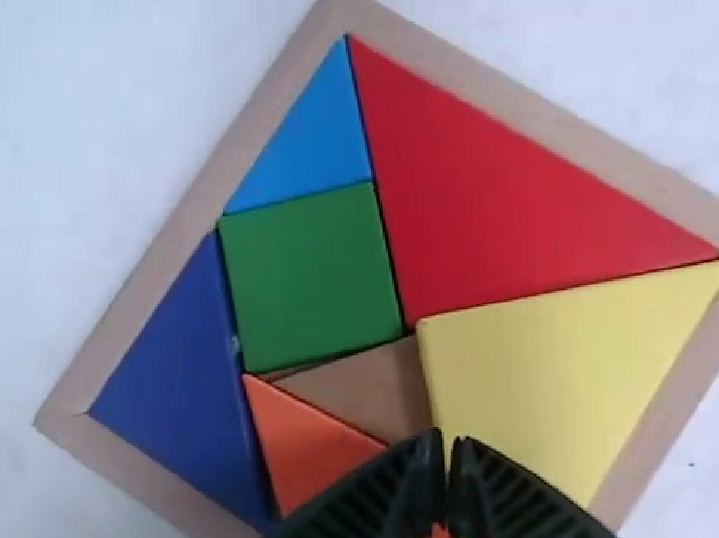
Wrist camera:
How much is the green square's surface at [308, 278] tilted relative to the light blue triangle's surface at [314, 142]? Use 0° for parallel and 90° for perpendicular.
1°
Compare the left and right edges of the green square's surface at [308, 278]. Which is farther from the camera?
the left edge
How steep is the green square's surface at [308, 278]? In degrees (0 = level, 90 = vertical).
0°
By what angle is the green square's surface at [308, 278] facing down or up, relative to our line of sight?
up by 10°
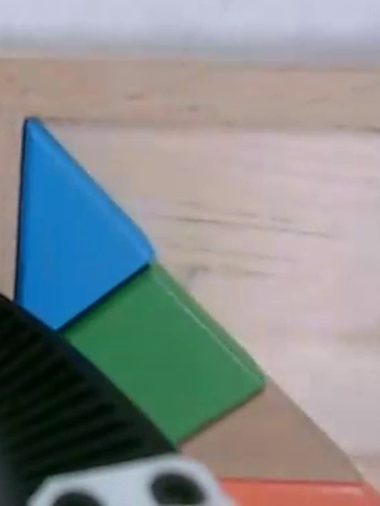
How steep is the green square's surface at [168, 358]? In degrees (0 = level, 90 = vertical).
2°
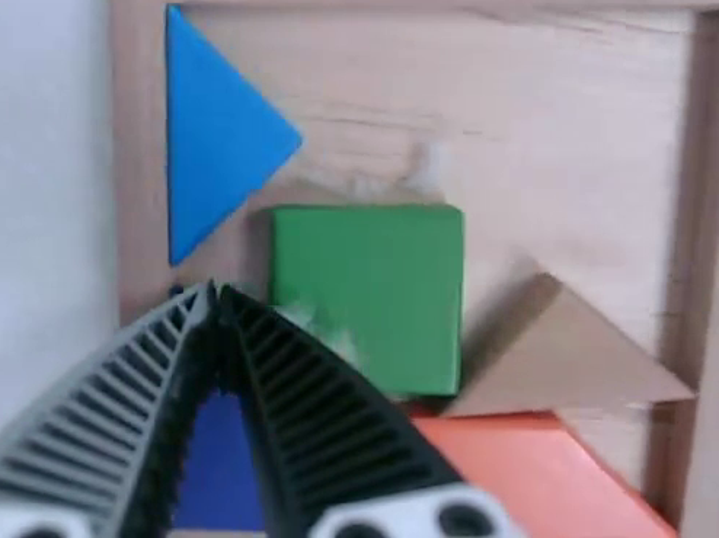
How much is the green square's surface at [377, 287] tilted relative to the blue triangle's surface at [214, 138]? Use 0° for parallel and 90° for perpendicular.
2°
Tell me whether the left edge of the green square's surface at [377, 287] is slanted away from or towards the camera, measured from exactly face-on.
towards the camera
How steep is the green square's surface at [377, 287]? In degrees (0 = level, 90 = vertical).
2°
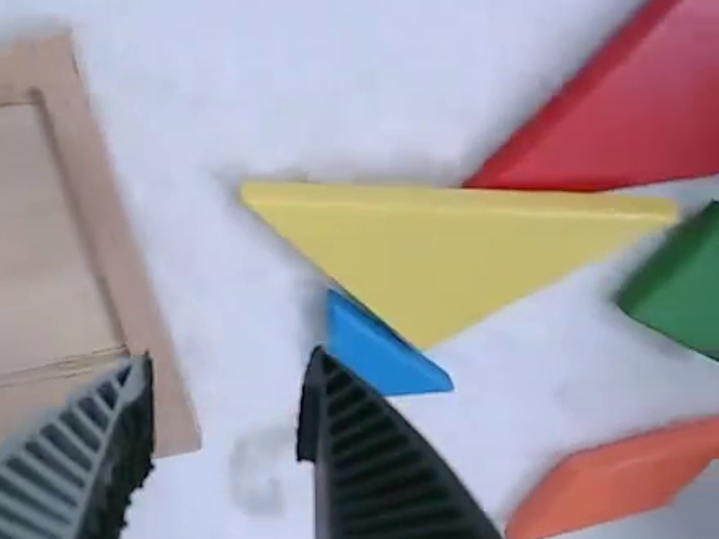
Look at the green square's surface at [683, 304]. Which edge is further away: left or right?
the right edge
